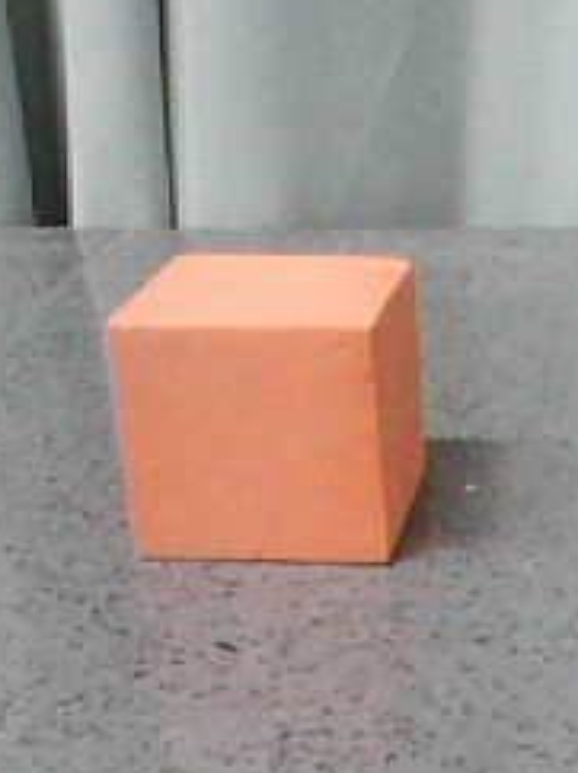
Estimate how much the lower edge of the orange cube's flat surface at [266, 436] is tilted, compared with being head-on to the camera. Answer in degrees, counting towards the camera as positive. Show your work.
Normal (right, down, forward): x=-0.21, y=0.35, z=-0.91
Result: -23
